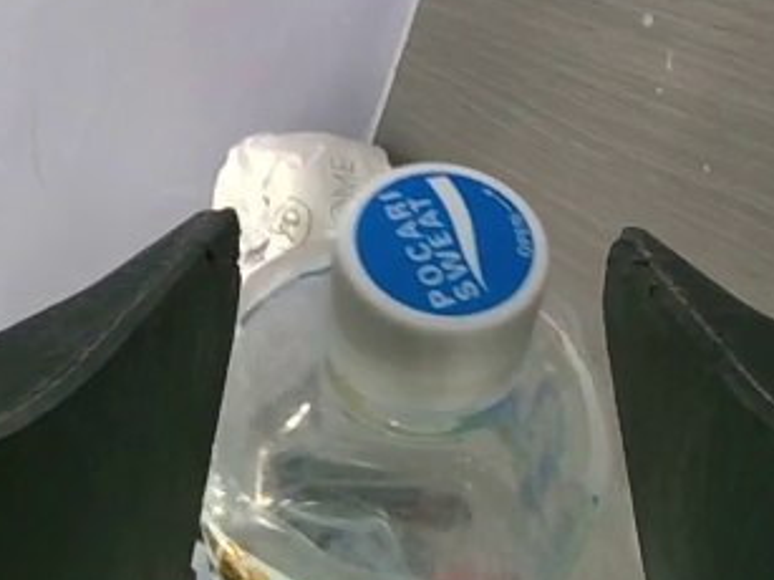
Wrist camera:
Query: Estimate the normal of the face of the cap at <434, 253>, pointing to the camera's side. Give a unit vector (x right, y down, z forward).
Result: (0.08, -0.50, -0.86)
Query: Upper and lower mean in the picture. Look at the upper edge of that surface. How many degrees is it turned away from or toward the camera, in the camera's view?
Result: 32 deg away
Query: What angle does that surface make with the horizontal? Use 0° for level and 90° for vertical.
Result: 61 deg
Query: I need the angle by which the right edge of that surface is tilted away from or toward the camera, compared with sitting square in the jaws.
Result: 7 deg away
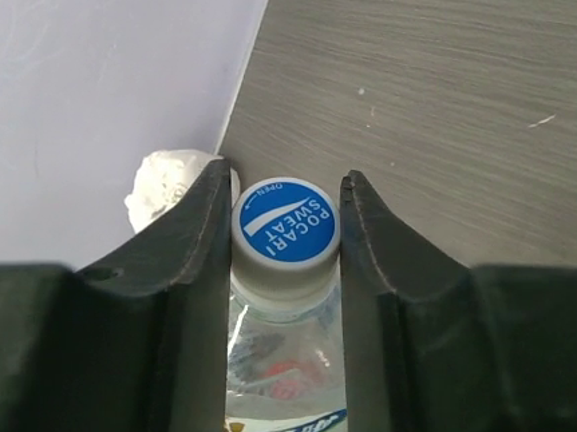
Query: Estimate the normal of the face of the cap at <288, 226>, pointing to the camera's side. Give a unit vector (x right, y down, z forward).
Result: (0.07, -0.58, -0.81)
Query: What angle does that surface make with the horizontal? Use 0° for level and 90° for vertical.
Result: 56 deg
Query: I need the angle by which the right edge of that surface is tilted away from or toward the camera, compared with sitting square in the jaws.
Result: 4 deg away
